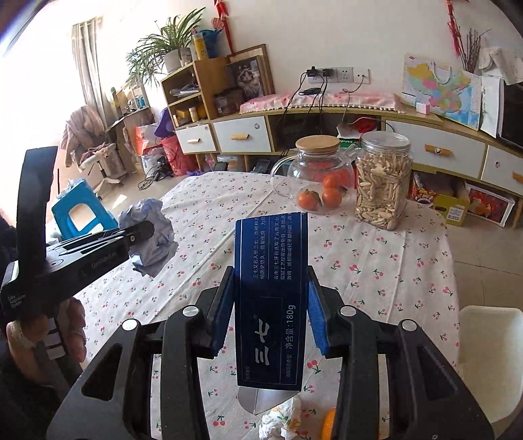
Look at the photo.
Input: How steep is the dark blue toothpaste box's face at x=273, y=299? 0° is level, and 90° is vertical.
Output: 39 degrees
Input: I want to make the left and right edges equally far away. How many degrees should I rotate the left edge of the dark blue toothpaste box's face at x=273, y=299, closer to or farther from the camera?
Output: Turn it closer to the camera by 8 degrees
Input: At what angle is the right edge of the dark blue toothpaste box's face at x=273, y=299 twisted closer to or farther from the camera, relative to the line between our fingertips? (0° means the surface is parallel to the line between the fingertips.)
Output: Closer by 9 degrees
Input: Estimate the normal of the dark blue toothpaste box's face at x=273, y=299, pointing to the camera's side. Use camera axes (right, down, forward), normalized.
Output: [-0.20, -0.20, -0.96]
